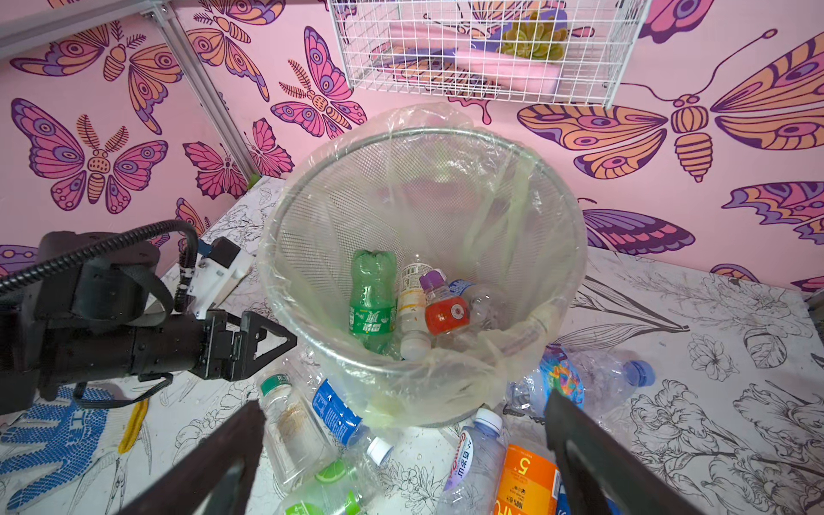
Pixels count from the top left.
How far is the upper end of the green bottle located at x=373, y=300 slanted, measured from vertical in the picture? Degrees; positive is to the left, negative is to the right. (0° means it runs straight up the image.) 0
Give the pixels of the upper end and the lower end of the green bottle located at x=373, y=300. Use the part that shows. x=373, y=250 and x=372, y=353
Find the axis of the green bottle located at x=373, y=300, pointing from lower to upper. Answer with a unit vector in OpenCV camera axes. x=-0.01, y=-0.99, z=0.11
